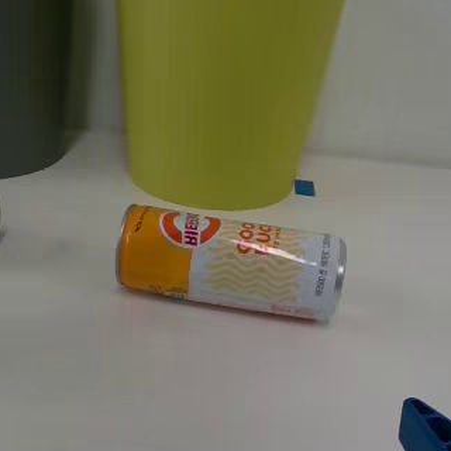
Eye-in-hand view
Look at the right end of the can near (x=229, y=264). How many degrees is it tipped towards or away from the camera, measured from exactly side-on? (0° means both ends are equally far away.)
Towards the camera by 4°
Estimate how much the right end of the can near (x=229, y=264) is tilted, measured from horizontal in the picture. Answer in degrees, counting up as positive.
-12
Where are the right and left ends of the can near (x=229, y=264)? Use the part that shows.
(x=342, y=287) and (x=118, y=241)
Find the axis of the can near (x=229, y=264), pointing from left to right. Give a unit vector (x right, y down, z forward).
[0.98, 0.20, -0.09]
